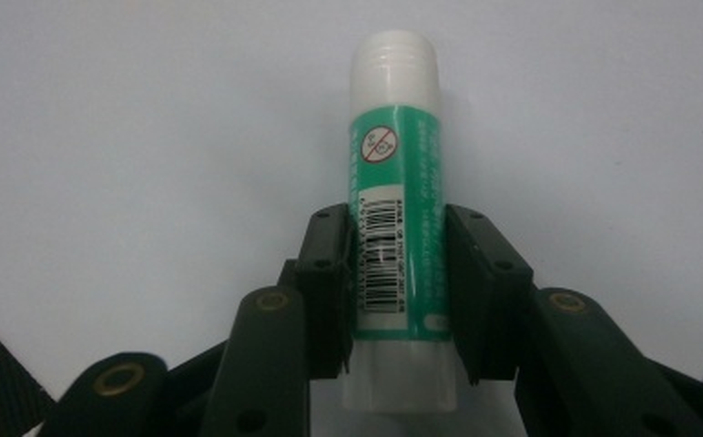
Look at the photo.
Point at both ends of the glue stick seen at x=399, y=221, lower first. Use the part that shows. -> x=405, y=412 and x=393, y=31
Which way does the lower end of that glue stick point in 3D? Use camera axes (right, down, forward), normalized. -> (-0.01, 0.95, -0.31)
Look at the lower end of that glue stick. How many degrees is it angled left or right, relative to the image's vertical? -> 2 deg right
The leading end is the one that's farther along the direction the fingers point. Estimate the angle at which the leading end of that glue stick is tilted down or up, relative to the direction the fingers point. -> 54 deg up
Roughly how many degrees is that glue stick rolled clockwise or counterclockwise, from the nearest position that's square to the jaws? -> 0 deg
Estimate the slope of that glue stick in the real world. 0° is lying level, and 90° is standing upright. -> 1 deg
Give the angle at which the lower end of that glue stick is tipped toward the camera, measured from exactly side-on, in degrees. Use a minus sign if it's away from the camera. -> 22
